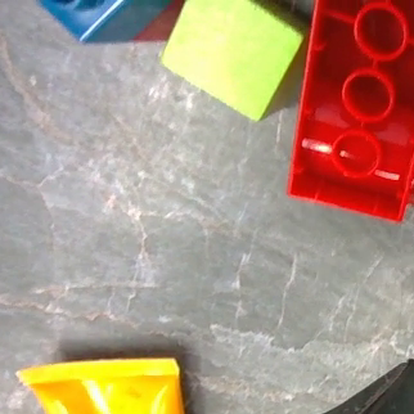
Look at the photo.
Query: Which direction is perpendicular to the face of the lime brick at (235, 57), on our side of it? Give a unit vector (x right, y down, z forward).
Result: x=-0.28, y=0.32, z=-0.90
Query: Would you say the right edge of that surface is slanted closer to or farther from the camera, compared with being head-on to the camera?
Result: closer
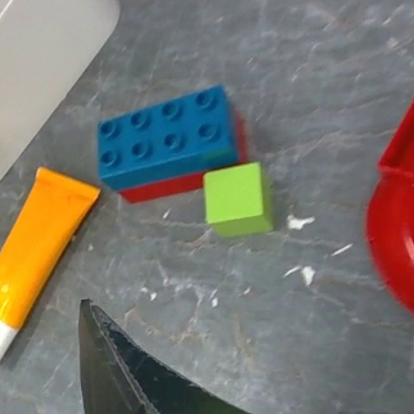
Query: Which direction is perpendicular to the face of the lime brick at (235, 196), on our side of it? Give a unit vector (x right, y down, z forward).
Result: x=-0.29, y=-0.29, z=-0.91
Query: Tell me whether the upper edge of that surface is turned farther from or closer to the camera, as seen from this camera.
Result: farther
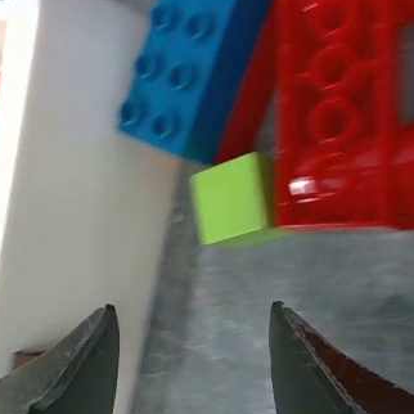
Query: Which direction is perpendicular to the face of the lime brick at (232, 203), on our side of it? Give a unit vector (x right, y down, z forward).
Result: x=-0.61, y=-0.02, z=-0.79
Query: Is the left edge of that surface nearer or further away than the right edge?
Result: further away
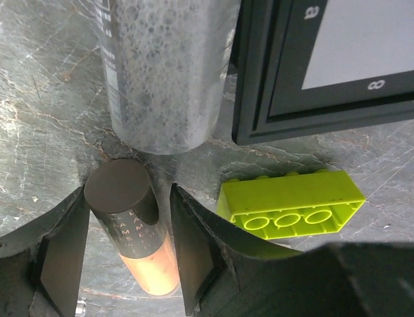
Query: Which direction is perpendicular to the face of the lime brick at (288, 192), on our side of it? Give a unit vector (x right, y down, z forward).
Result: x=0.08, y=-0.67, z=-0.74
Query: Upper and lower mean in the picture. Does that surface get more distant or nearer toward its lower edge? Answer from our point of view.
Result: nearer
